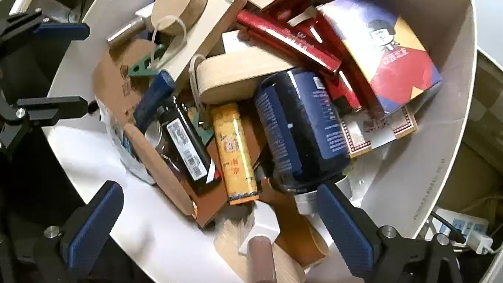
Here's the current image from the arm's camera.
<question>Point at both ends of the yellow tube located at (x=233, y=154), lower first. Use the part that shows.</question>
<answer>(x=243, y=203) and (x=223, y=105)</answer>
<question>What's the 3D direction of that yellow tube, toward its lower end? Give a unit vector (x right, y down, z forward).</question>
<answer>(0.23, 0.94, -0.26)</answer>
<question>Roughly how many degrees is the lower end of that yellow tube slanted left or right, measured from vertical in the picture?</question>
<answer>12° right.</answer>
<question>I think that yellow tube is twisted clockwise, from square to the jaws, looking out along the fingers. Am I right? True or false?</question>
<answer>False.</answer>
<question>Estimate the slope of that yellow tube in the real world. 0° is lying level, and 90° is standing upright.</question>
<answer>5°.</answer>
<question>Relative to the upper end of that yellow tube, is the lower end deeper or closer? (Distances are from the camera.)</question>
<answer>Closer.</answer>
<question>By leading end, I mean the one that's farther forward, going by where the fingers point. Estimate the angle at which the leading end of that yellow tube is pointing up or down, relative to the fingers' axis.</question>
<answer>52° up.</answer>
